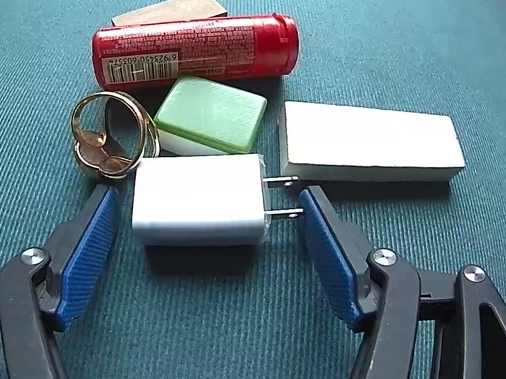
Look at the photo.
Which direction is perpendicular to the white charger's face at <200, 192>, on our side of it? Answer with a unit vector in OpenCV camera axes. x=0.10, y=-0.40, z=-0.91
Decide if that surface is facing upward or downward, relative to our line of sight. upward
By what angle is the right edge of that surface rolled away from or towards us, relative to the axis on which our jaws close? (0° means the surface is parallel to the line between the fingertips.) towards us by 2°
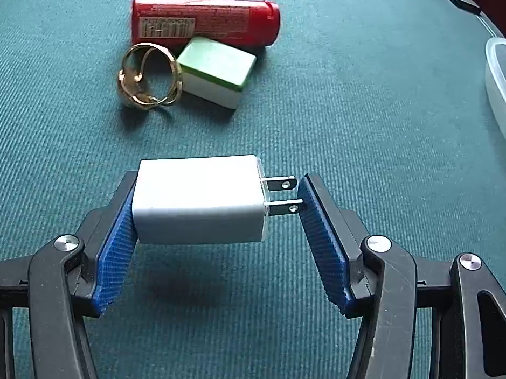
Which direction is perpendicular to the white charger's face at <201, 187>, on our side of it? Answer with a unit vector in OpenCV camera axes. x=0.05, y=-0.57, z=-0.82
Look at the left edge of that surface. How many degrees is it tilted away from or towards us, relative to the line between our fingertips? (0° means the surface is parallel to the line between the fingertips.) away from us by 2°
